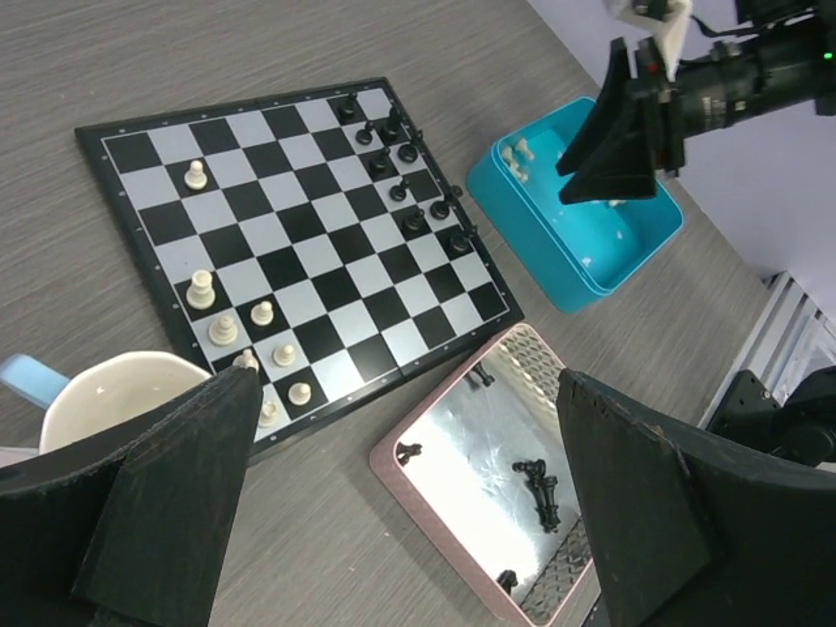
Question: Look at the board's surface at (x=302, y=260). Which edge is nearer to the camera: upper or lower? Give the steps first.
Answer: Normal (right, down, forward): [0.39, -0.33, -0.86]
Result: lower

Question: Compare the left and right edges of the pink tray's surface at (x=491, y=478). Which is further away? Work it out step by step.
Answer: Normal (right, down, forward): [0.39, -0.33, -0.86]
Result: right

